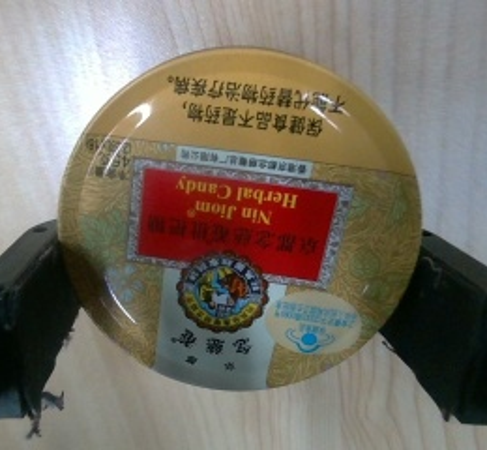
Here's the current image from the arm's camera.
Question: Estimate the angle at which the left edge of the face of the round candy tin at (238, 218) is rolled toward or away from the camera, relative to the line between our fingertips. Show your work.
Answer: Normal (right, down, forward): x=0.03, y=0.30, z=-0.95
Line between the fingertips: x=0.99, y=0.01, z=0.15
Result: Away by 7 degrees.

